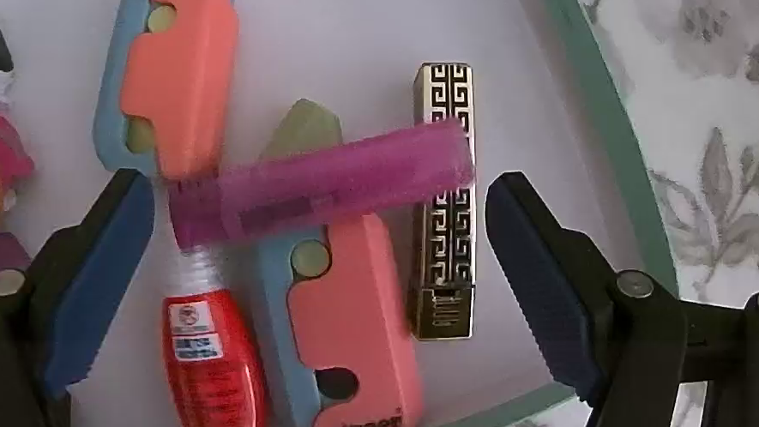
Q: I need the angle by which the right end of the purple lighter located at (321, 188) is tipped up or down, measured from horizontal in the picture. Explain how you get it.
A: Ends: right (469, 149); left (171, 218)
Result: 13 degrees up
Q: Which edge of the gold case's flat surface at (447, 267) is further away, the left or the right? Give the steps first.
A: Normal (right, down, forward): [0.18, 0.00, -0.98]
Result: Right
